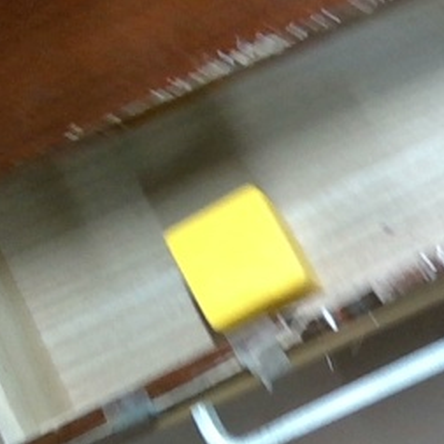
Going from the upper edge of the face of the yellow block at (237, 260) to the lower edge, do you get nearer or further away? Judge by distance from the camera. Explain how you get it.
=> Normal (right, down, forward): (-0.29, -0.25, -0.92)
Result: nearer
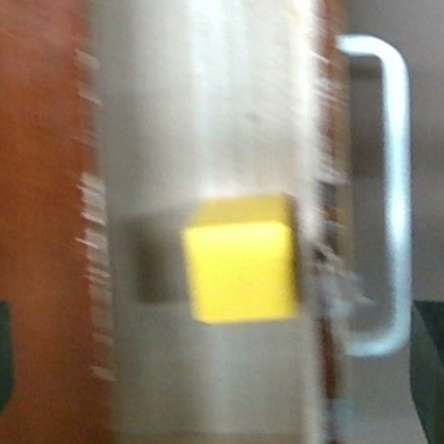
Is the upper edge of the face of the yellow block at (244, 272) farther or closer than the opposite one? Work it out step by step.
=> Normal (right, down, forward): (-0.16, 0.38, -0.91)
Result: closer
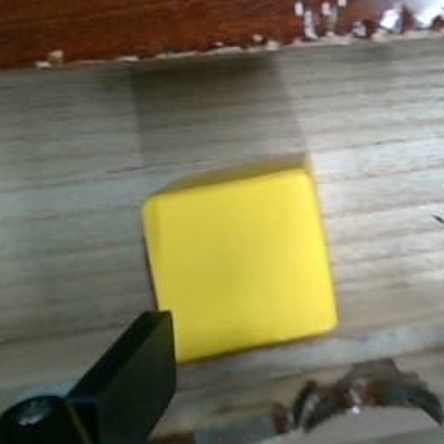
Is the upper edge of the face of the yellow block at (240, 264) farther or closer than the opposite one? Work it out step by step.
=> Normal (right, down, forward): (-0.14, 0.18, -0.97)
Result: closer
